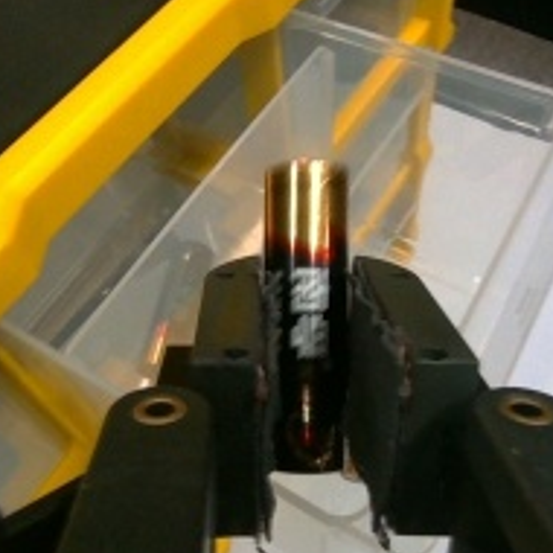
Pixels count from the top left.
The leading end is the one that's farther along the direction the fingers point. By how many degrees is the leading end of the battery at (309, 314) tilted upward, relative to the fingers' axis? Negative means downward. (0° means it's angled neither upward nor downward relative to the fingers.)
75
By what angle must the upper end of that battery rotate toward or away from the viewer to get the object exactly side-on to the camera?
Turn it away from the viewer by 5 degrees
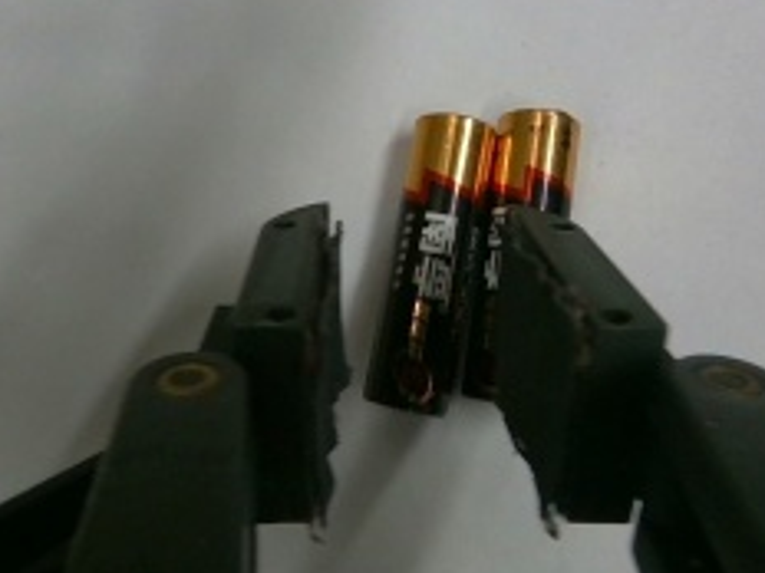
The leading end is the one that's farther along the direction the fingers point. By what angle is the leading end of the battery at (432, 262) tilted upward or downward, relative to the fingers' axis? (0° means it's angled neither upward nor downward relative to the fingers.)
Upward by 66 degrees
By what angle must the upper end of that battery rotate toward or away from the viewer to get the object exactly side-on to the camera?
Turn it toward the viewer by 6 degrees
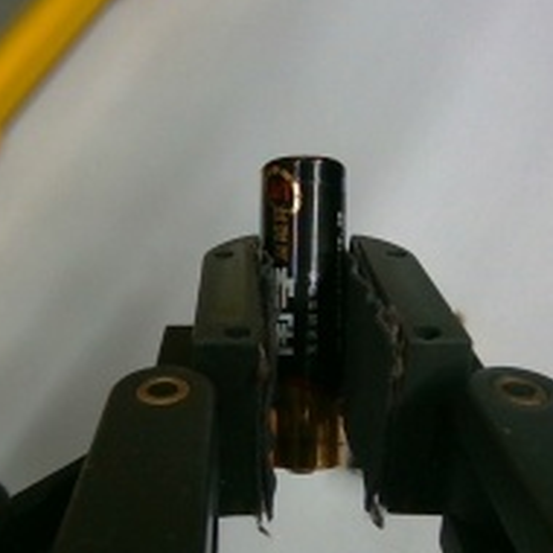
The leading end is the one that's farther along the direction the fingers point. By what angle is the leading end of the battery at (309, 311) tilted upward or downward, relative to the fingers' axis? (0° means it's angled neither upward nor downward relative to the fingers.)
Upward by 61 degrees
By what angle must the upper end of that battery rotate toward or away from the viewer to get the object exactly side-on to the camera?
Turn it toward the viewer by 8 degrees
